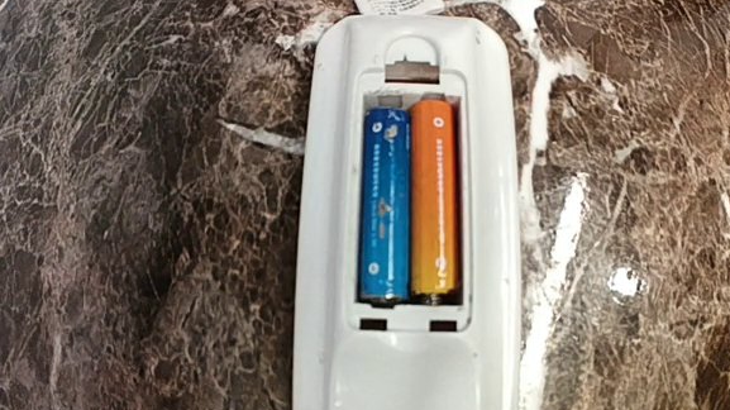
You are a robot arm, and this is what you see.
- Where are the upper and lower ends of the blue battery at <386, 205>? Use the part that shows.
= <390, 108> and <383, 303>
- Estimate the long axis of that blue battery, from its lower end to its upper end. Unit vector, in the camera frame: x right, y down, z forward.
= x=0.04, y=-0.96, z=0.27
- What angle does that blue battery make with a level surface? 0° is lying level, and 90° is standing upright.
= 1 degree
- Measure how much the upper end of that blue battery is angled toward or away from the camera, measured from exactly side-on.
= 16 degrees away from the camera
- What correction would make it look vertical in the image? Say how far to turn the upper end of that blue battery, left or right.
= turn it 2 degrees left
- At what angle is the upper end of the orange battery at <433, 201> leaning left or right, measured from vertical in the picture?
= 2 degrees left
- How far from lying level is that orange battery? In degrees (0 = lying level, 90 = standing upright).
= 0 degrees
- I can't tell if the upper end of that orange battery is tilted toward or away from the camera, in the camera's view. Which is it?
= away from the camera
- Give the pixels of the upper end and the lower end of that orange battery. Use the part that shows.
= <429, 100> and <436, 303>
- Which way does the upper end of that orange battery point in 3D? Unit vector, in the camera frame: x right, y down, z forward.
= x=0.00, y=-0.97, z=0.25
